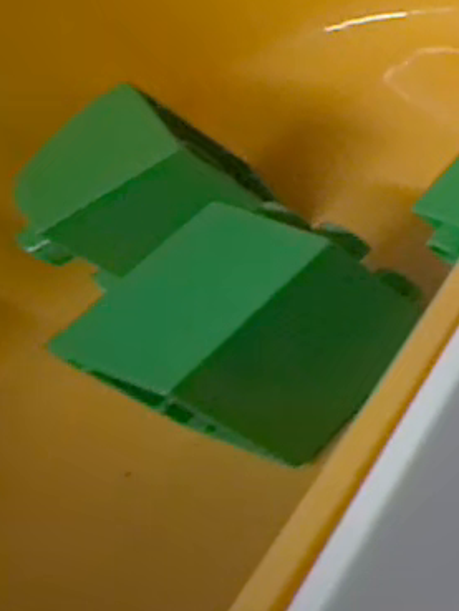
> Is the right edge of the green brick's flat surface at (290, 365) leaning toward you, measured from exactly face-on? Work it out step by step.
Normal (right, down, forward): (0.50, 0.32, -0.80)
Result: nope
